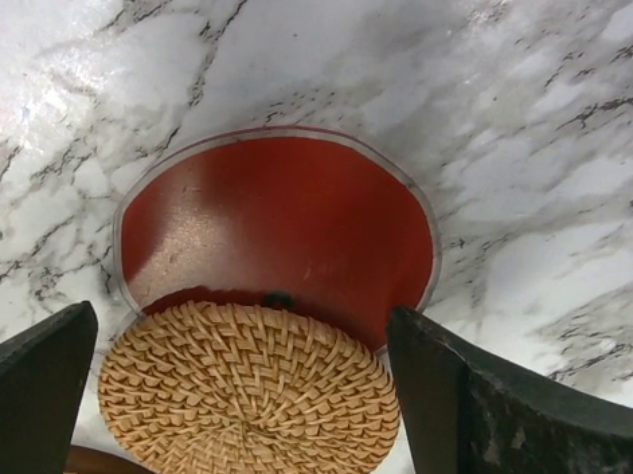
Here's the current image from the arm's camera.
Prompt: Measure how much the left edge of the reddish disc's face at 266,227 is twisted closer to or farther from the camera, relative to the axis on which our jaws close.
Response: Farther from the camera by 4 degrees.

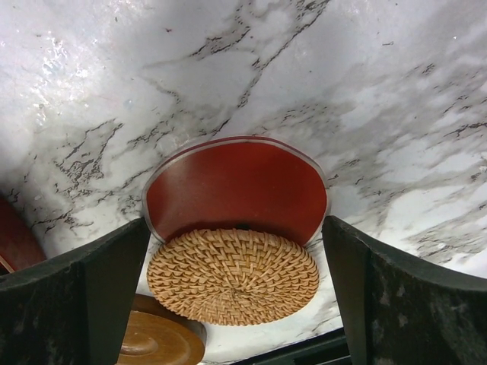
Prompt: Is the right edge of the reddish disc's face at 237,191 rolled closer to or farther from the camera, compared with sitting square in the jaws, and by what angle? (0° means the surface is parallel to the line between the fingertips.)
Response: 0 degrees.

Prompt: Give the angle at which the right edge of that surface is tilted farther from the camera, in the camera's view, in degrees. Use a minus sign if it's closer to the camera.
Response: -1

